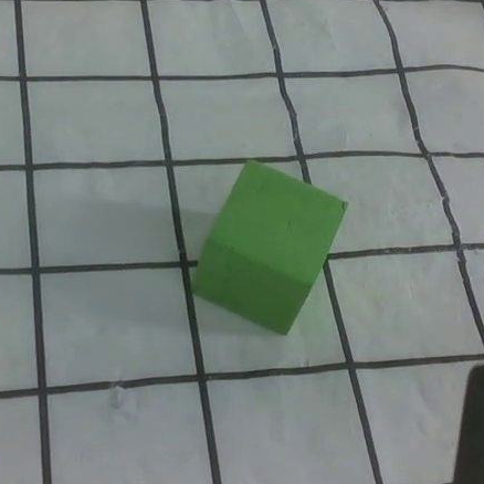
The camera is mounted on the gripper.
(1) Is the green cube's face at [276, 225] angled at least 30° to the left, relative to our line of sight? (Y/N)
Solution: N
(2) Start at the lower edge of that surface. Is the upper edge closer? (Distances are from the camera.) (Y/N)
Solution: N
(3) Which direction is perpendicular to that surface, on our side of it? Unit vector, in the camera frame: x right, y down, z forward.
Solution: x=0.21, y=-0.50, z=-0.84
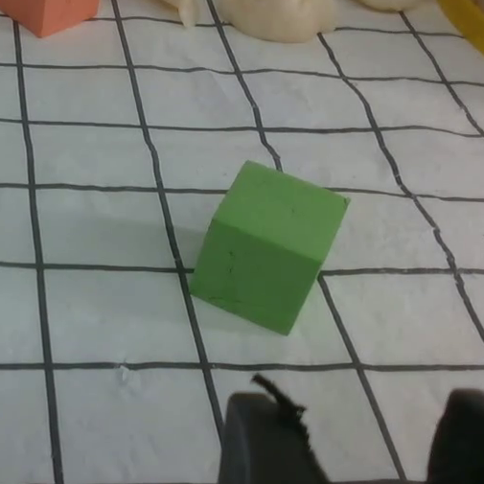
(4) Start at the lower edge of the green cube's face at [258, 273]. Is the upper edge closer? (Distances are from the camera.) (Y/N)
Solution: Y
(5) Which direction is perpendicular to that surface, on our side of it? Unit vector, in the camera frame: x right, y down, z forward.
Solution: x=-0.31, y=0.60, z=-0.74
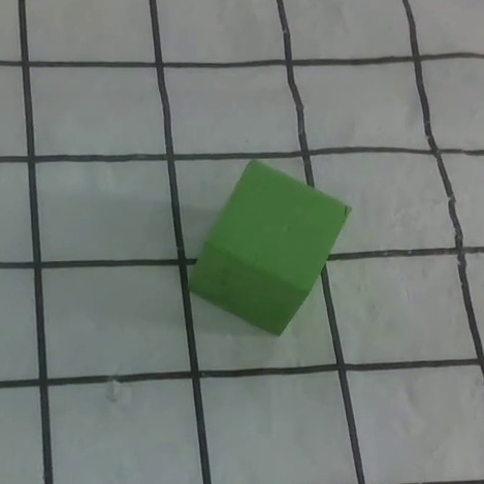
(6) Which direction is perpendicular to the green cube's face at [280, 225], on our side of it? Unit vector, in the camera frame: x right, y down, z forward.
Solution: x=0.23, y=-0.45, z=-0.86
